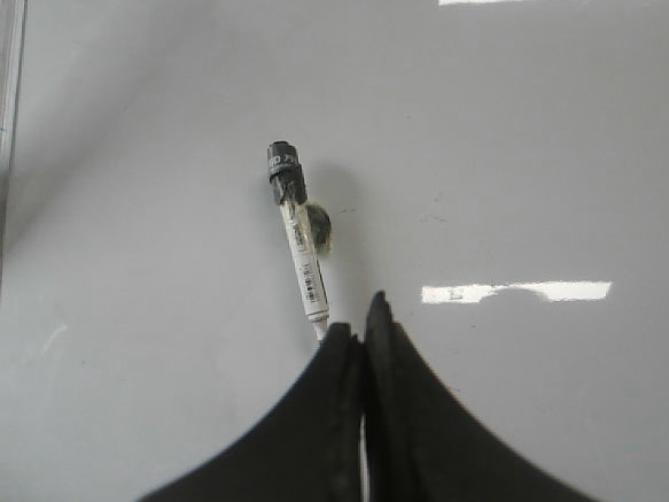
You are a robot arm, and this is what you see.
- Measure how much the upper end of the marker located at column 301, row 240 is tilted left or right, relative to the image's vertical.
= 14 degrees left.
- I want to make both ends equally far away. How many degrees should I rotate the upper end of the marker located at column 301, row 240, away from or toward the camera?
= Turn it 2 degrees toward the camera.
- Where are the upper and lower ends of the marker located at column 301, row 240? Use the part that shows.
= column 277, row 141 and column 325, row 339
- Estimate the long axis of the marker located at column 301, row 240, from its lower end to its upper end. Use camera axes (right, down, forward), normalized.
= [-0.24, -0.97, 0.00]
